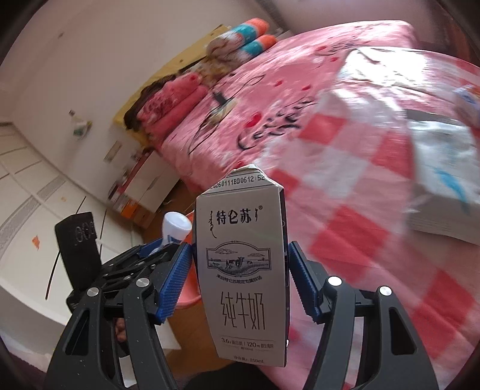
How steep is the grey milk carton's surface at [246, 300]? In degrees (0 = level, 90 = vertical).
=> 35°
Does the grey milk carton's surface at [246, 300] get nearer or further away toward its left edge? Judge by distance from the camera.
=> further away
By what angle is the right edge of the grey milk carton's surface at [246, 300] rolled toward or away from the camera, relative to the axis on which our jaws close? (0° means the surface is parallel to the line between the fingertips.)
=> 16° toward
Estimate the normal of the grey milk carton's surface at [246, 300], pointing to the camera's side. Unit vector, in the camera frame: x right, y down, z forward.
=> [-0.29, -0.11, -0.95]
